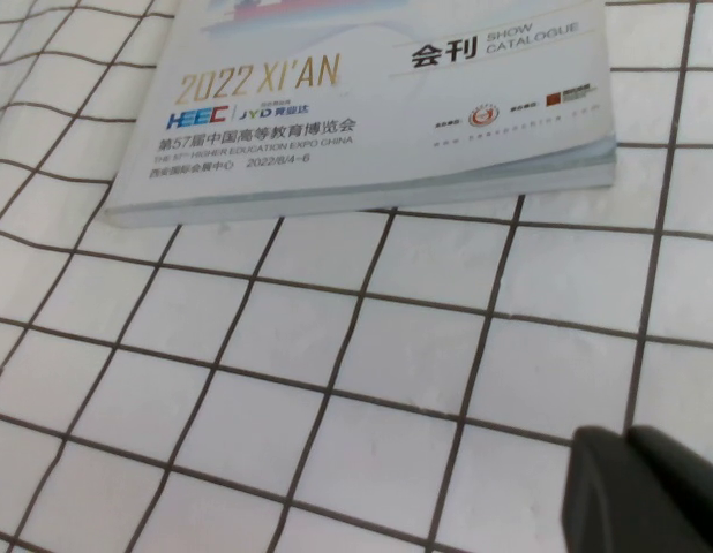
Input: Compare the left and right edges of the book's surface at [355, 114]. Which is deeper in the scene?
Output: Left.
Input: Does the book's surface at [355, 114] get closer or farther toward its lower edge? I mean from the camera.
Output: Closer.
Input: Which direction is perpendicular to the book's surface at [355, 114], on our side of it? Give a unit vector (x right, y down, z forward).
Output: [-0.30, -0.51, -0.81]
